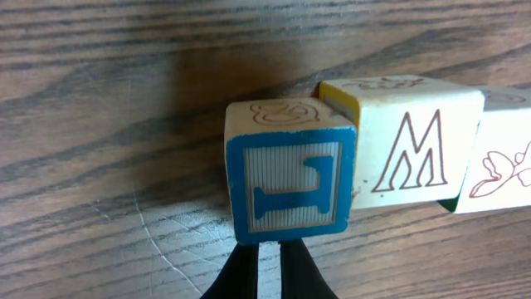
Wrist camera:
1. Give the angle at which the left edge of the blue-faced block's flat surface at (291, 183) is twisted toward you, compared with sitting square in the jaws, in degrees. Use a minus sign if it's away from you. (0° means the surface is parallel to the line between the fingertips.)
6
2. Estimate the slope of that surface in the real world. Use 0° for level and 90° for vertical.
1 degree
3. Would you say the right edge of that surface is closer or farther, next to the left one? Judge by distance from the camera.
farther
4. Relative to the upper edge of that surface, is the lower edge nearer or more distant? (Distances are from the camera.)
more distant
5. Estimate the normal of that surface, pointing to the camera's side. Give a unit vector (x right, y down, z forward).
x=0.10, y=0.39, z=-0.92
